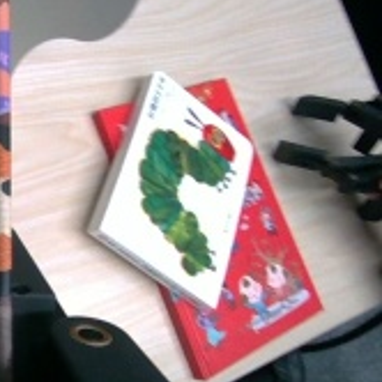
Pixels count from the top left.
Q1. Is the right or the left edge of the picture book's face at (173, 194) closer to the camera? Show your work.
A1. Normal (right, down, forward): [0.75, -0.27, -0.61]
Result: The left edge

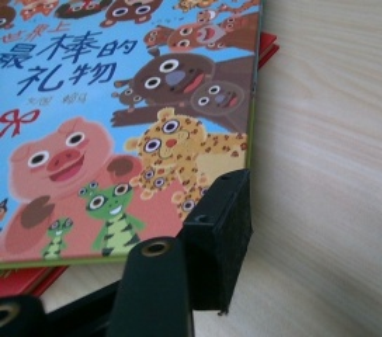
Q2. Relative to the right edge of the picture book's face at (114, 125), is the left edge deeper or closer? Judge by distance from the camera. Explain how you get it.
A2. Normal (right, down, forward): [-0.36, -0.57, -0.74]
Result: Deeper

